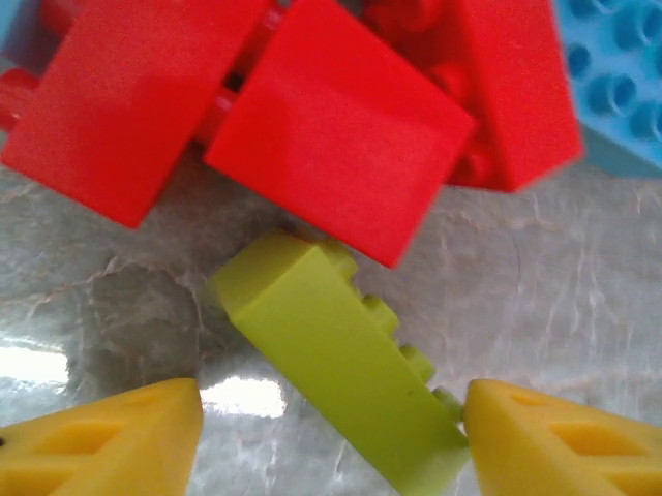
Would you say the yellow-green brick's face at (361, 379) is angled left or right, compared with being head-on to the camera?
Right.

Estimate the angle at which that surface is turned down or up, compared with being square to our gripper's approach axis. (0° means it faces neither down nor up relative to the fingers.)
Up by 15 degrees.

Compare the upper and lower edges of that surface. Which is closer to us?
The upper edge.

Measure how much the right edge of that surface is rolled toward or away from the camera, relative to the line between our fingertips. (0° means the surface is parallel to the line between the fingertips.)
Away from the camera by 18 degrees.

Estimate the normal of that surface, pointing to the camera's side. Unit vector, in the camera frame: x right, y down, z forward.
(0.30, 0.18, -0.94)

